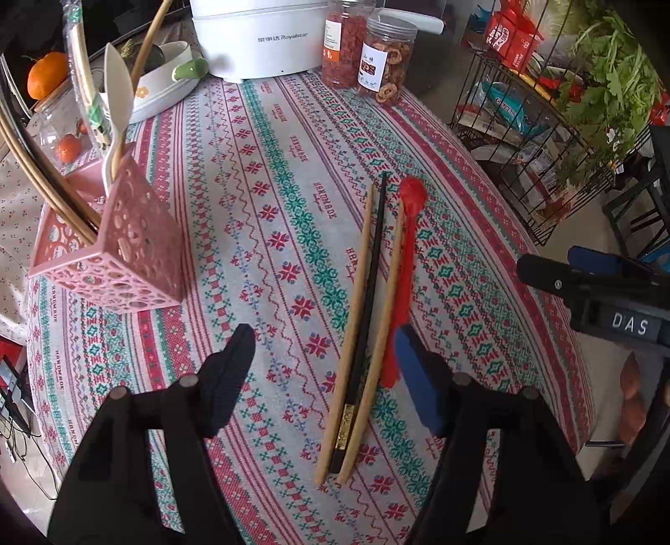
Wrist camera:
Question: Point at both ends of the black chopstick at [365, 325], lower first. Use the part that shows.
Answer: [333, 473] and [384, 172]

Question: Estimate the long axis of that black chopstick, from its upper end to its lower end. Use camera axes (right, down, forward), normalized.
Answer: [-0.19, 0.90, -0.39]

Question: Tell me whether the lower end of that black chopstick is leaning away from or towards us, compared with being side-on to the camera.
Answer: Towards

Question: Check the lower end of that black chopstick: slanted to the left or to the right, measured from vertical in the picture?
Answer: Left

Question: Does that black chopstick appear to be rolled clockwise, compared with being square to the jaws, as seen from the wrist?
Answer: Yes

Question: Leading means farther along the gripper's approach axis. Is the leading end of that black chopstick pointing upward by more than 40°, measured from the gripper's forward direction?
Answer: Yes

